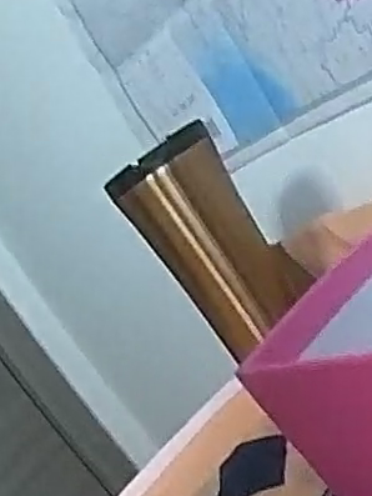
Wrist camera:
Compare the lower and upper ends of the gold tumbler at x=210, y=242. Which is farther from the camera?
The lower end

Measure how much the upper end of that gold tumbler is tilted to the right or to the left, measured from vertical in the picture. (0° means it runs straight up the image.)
To the left by 38 deg

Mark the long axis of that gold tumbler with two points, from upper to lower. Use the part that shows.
x=142, y=155 and x=280, y=329

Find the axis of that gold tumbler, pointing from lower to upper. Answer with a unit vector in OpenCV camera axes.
(-0.63, -0.76, -0.18)

